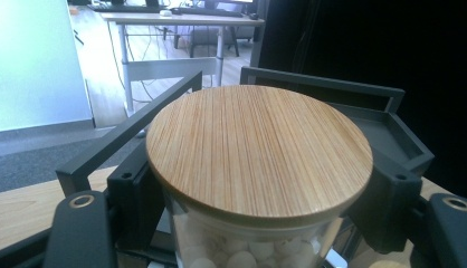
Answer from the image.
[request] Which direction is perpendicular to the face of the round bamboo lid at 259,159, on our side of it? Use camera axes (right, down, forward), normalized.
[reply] (0.05, -0.81, -0.58)
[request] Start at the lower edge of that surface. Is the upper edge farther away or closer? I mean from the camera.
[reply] farther away
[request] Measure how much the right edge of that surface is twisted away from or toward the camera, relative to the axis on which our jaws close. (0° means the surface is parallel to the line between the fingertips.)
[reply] away by 2°
